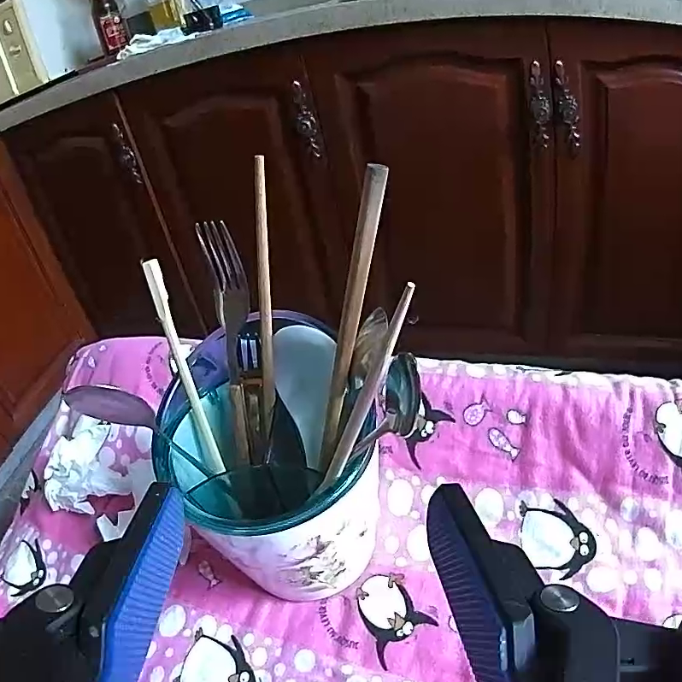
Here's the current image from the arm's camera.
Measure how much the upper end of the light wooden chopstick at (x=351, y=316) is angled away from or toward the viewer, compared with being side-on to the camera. toward the viewer by 30 deg
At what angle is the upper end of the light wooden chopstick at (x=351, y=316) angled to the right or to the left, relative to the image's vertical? to the right by 10 deg
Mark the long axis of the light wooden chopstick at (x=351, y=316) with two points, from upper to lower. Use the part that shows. (x=377, y=163) and (x=322, y=468)
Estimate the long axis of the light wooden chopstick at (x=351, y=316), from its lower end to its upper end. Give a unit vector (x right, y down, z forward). x=0.15, y=-0.85, z=-0.50
